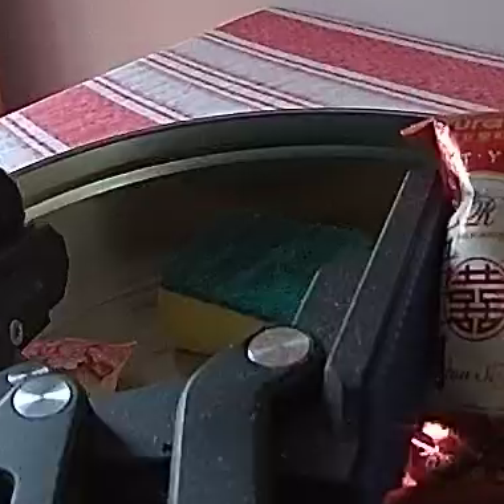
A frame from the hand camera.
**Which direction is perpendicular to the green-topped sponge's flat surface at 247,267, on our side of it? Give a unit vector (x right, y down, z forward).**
[-0.23, -0.77, -0.59]

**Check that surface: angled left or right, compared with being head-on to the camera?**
Left.

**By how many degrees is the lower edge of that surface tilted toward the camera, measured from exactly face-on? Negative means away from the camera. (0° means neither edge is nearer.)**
51

